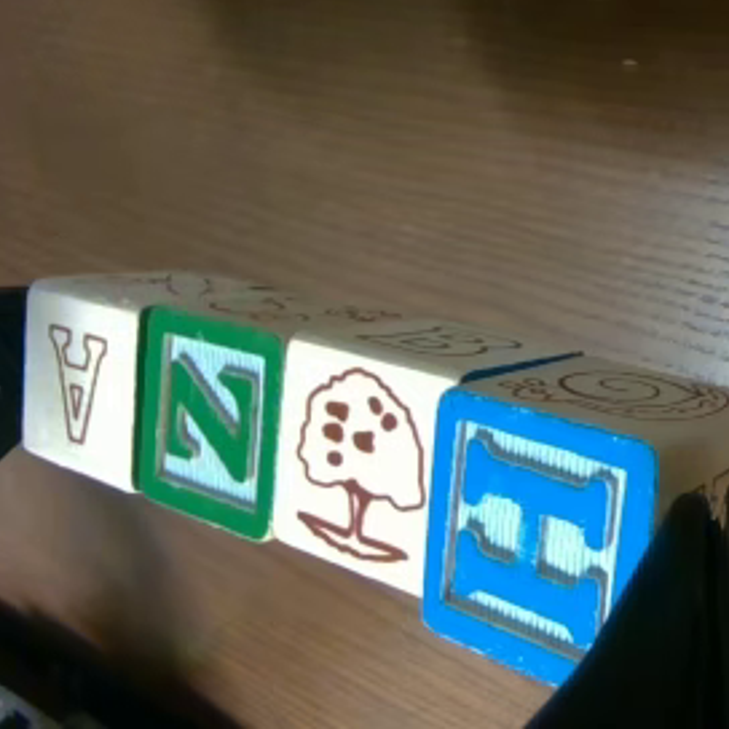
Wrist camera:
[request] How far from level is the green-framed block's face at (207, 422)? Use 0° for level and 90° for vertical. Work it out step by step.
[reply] Normal (right, down, forward): (-0.73, 0.14, -0.67)
Up: (-0.71, 0.37, -0.60)
Result: 14°
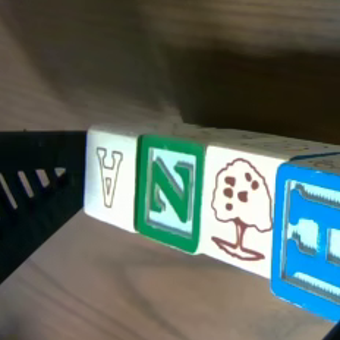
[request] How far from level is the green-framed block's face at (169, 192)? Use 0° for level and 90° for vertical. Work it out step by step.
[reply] Normal (right, down, forward): (-0.85, 0.11, -0.52)
Up: (-0.73, 0.42, -0.53)
Result: 20°
